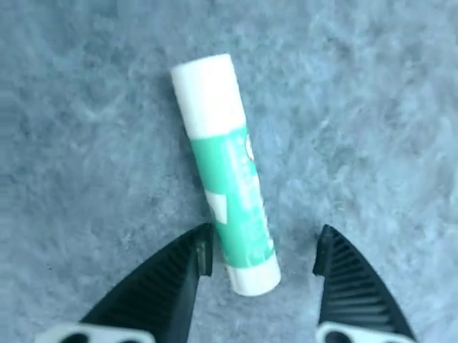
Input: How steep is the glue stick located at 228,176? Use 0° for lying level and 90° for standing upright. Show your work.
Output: Ends: lower 256,295; upper 199,58
Axis, upper to lower (right, down, forward): x=0.22, y=0.94, z=0.26
Up: x=-0.02, y=0.32, z=-0.95
Result: 3 degrees
